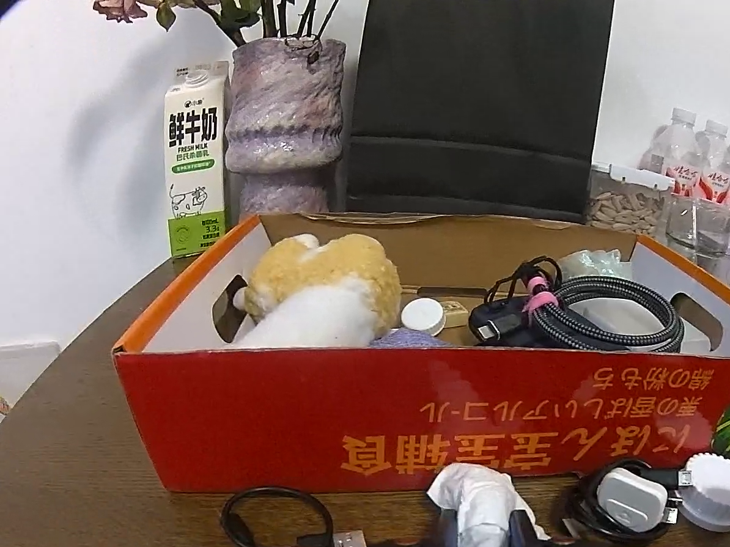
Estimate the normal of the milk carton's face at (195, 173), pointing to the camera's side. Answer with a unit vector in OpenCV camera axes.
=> (0.17, 0.30, -0.94)
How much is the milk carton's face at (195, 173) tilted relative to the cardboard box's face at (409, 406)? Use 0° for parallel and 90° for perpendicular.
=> 13°
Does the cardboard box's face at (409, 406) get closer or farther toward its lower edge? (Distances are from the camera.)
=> farther
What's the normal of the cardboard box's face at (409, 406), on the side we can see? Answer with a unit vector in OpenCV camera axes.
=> (-0.04, 0.37, -0.93)
